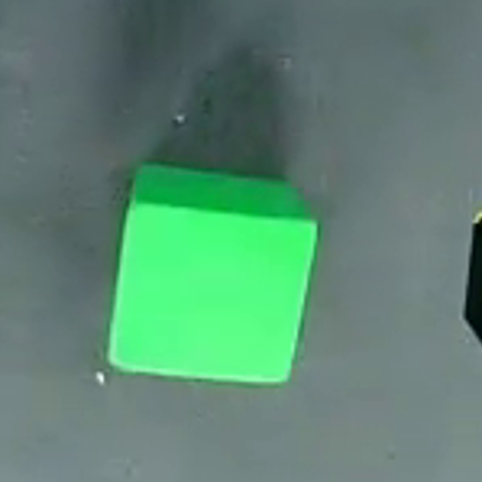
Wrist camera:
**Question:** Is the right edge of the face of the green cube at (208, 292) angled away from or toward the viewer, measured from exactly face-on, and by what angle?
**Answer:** 2 degrees away.

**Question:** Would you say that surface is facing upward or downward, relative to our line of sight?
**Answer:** Down.

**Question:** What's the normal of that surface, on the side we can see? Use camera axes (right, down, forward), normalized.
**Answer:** [0.08, 0.29, -0.95]

